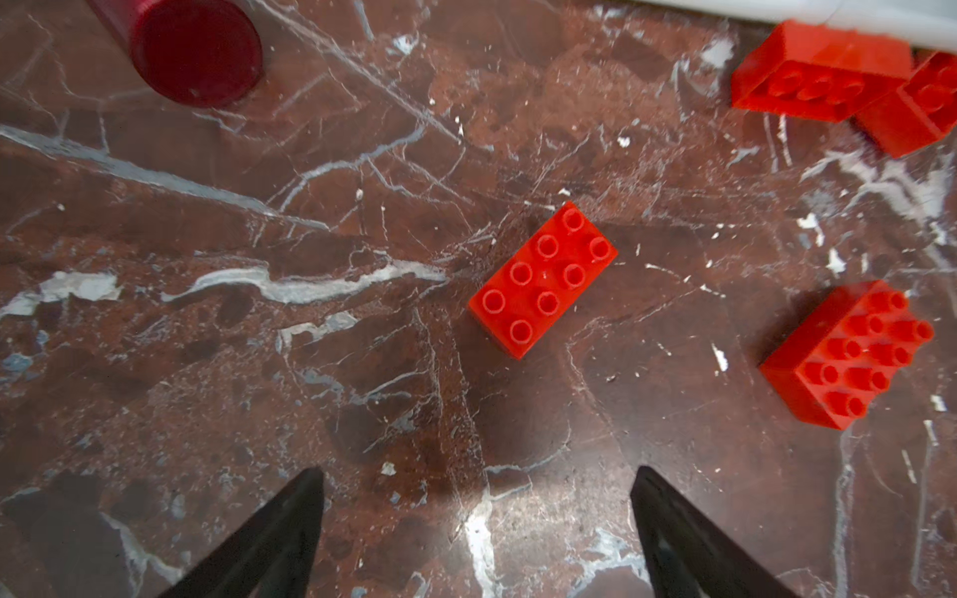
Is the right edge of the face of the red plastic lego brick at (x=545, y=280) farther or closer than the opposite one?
Farther.
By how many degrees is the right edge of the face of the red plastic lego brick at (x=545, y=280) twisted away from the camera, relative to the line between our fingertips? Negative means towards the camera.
4
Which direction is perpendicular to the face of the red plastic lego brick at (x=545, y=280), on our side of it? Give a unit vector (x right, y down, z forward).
(0.08, -0.13, -0.99)
